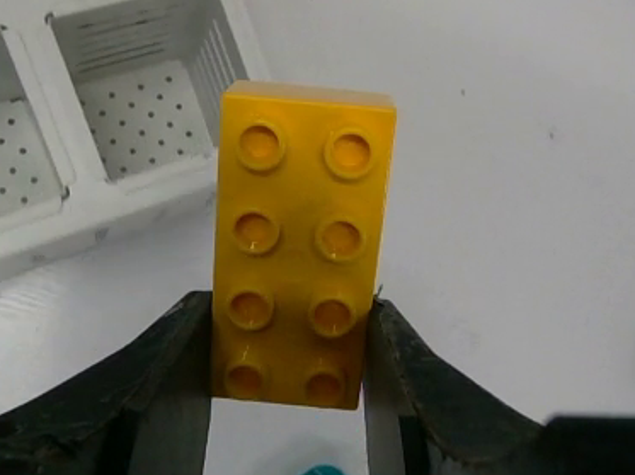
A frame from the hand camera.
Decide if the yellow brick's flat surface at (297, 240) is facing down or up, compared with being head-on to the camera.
Down

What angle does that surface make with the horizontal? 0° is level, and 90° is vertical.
29 deg

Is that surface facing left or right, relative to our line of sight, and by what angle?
2 deg left

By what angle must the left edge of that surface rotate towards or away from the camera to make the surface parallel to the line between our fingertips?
0 deg

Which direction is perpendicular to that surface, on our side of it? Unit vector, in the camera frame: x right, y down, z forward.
(0.00, 0.31, -0.95)

